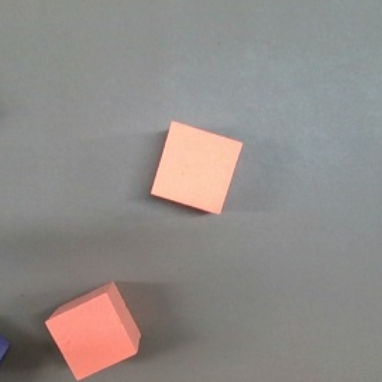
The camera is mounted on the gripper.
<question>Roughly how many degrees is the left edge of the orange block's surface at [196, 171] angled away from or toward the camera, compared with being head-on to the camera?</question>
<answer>1 degree toward the camera</answer>
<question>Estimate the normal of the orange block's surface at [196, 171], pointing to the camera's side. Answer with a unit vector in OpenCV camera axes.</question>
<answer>x=0.00, y=0.02, z=-1.00</answer>
